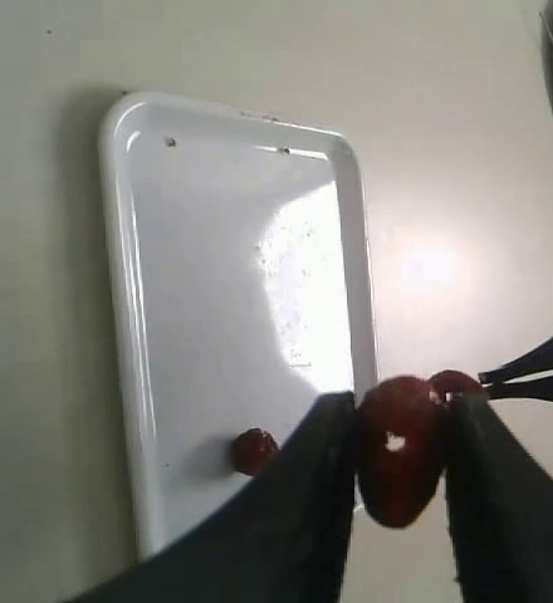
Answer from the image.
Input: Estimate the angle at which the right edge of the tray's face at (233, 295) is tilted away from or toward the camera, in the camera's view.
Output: 42° away from the camera
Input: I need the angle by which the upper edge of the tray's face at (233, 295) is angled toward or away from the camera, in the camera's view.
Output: 2° away from the camera
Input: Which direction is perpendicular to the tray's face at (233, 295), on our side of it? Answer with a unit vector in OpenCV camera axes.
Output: [0.72, -0.02, -0.69]
